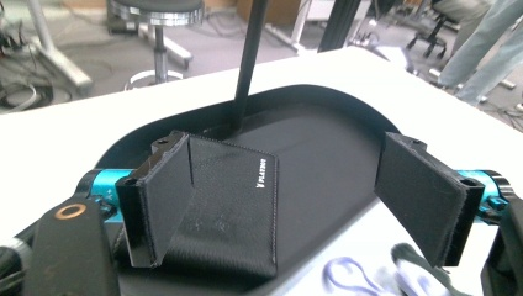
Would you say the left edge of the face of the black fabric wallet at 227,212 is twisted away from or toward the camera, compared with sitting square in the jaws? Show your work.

Normal (right, down, forward): (0.24, -0.70, -0.67)
Line between the fingertips: (1.00, 0.00, 0.00)
Result: toward

